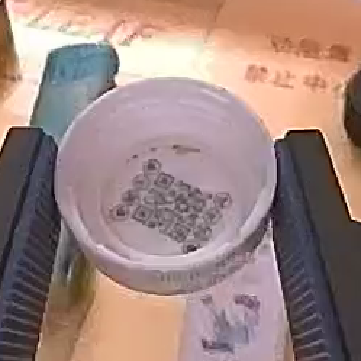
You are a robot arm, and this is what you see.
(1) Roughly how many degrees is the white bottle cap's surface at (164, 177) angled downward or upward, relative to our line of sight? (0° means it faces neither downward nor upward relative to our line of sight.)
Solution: up by 8°
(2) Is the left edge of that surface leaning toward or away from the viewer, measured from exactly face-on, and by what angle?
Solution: away by 4°
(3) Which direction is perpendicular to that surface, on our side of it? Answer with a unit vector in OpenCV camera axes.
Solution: [-0.06, -0.14, -0.99]
